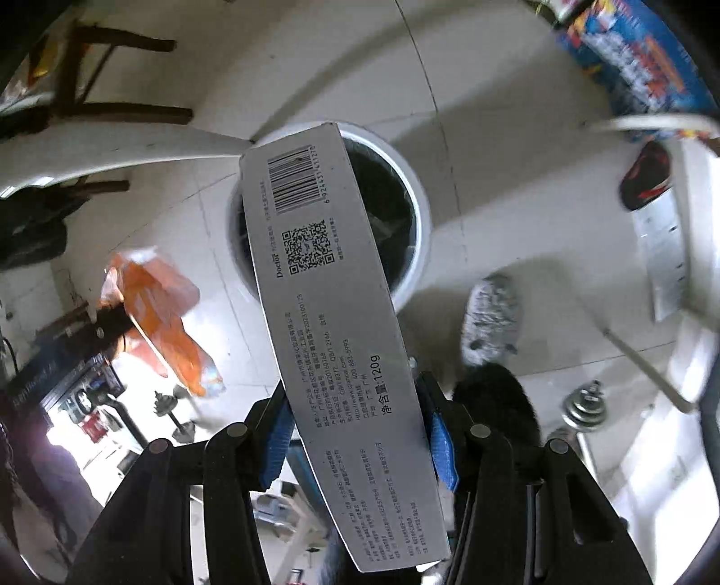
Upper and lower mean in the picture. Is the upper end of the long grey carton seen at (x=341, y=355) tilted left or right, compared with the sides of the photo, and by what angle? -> Left by 16 deg
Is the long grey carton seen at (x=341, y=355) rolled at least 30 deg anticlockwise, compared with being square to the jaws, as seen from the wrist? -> No
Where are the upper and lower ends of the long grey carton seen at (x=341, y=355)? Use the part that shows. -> (x=284, y=132) and (x=411, y=569)
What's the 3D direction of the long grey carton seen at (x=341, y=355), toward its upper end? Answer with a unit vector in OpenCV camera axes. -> x=-0.28, y=-0.95, z=0.12
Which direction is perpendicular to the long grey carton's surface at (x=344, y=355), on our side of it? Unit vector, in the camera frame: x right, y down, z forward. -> x=-0.01, y=-0.12, z=-0.99
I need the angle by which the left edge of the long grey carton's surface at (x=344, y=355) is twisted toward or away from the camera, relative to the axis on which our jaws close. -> Away from the camera by 1 deg
